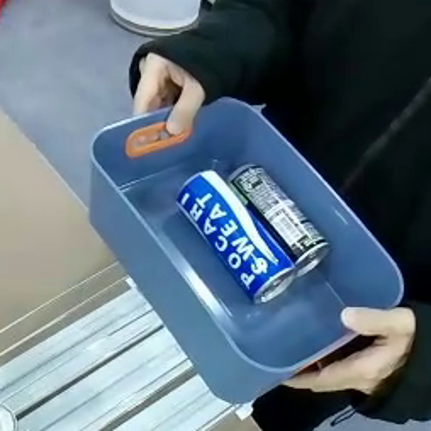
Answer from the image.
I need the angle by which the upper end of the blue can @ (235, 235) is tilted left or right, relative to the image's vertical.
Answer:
38 degrees left
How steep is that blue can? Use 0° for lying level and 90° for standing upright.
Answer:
1 degree
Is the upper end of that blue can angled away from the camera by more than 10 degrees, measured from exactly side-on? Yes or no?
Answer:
yes
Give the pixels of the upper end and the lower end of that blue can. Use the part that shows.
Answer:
(189, 178) and (279, 293)
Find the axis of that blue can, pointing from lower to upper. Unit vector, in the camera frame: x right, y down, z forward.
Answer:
[-0.57, -0.72, 0.39]
